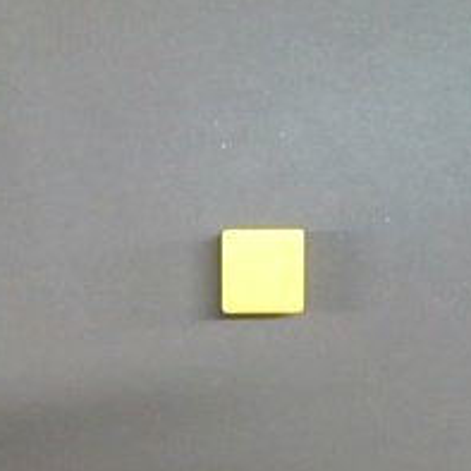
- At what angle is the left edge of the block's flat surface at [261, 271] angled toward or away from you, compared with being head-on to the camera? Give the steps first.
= Normal (right, down, forward): [-0.05, -0.08, -1.00]
Result: away from me by 1 deg
